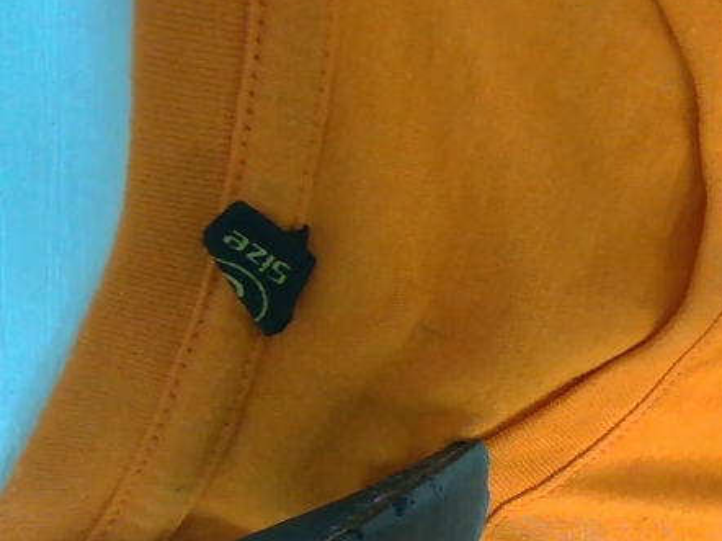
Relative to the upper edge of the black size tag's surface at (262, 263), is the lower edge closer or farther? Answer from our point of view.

Farther

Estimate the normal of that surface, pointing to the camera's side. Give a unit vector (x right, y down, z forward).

(0.20, 0.31, -0.93)

